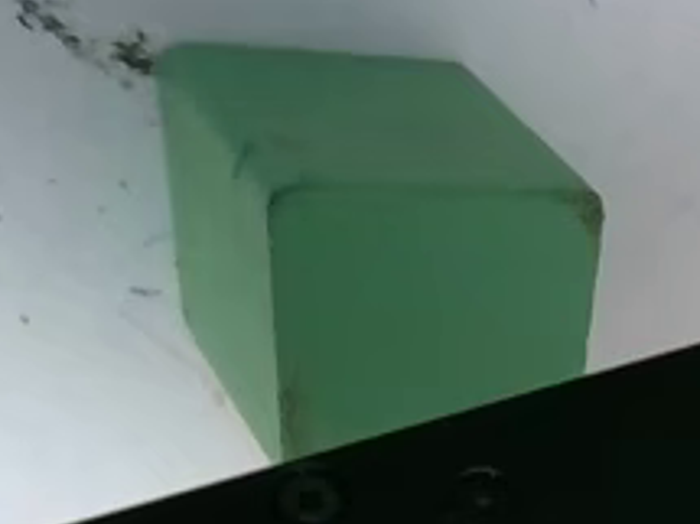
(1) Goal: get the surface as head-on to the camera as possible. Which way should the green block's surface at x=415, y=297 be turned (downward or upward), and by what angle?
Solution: Turn it up by 28°
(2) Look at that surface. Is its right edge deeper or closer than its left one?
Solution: Deeper
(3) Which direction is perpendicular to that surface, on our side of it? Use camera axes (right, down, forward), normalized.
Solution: x=0.32, y=0.43, z=-0.85
